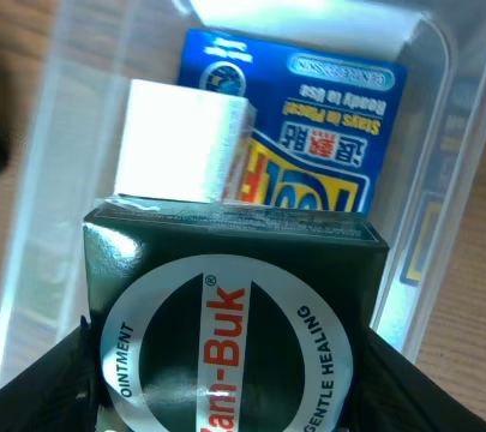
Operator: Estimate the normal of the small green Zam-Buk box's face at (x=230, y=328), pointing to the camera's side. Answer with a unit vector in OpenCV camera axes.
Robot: [-0.07, 0.28, -0.96]
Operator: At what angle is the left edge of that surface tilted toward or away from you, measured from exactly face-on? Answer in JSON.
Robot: {"direction": "away", "degrees": 7}
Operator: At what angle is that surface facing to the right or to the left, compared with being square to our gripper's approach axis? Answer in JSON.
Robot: {"direction": "left", "degrees": 6}
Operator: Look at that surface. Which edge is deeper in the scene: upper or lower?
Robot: the lower edge
